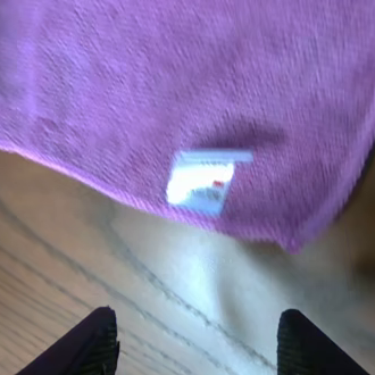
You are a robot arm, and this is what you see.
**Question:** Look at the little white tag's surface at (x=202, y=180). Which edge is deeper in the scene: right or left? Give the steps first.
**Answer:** Normal (right, down, forward): [-0.29, 0.00, -0.96]
Result: Left

